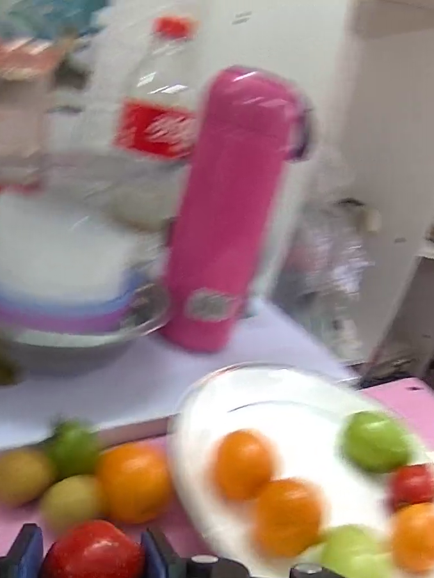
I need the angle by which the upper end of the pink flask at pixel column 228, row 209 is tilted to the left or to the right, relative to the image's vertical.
13 degrees to the right
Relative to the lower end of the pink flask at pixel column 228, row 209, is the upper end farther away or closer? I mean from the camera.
Closer
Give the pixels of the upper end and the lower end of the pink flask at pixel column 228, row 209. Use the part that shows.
column 256, row 70 and column 194, row 351
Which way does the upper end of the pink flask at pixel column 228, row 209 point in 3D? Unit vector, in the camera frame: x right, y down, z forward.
x=0.24, y=-0.92, z=-0.31
